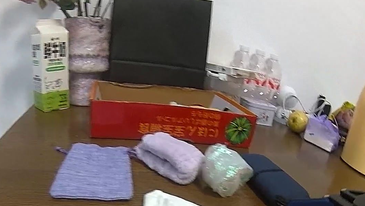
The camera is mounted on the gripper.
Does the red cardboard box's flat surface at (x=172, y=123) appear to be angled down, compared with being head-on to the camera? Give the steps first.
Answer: Normal (right, down, forward): (0.26, 0.28, -0.92)
Result: Yes
